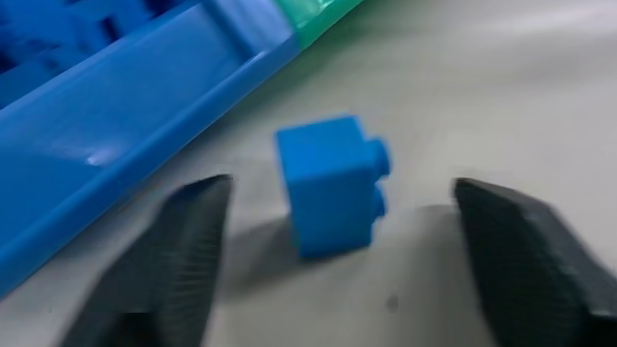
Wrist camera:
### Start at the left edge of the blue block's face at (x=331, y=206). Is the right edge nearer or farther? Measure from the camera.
Farther.

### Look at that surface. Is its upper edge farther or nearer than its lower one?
Nearer.

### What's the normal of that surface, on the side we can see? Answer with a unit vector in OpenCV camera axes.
(0.11, 0.68, -0.72)

